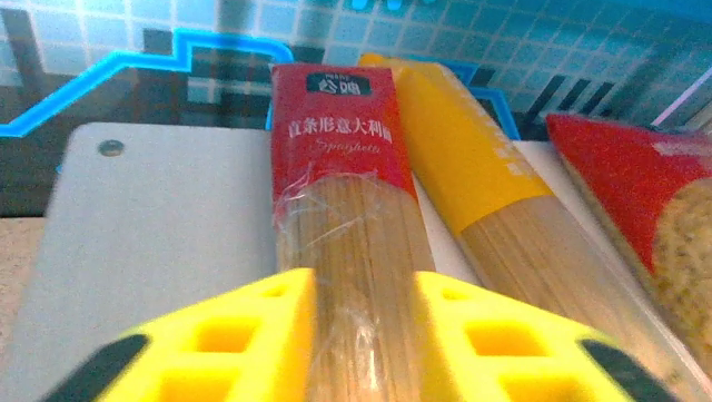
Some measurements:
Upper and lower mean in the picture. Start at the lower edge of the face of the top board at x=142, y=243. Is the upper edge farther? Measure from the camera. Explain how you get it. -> Normal (right, down, forward): (0.28, -0.59, -0.76)
Result: Yes
